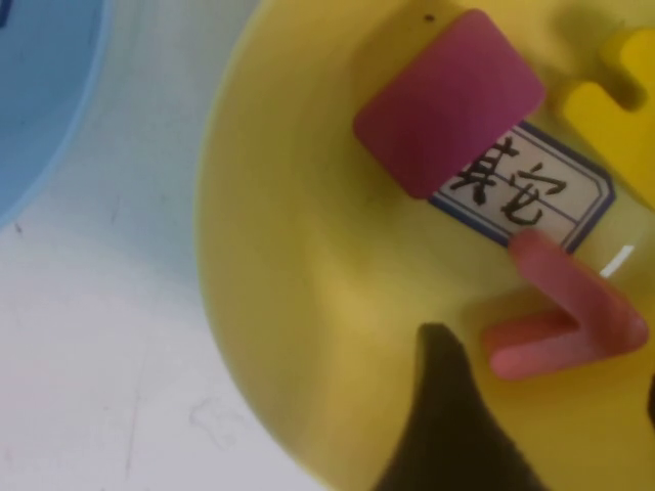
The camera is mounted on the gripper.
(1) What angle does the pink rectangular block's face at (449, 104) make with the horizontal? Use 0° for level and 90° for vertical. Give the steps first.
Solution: Normal (right, down, forward): [-0.09, 0.29, -0.95]
Up: [-0.12, 0.32, -0.94]
Result: 3 degrees
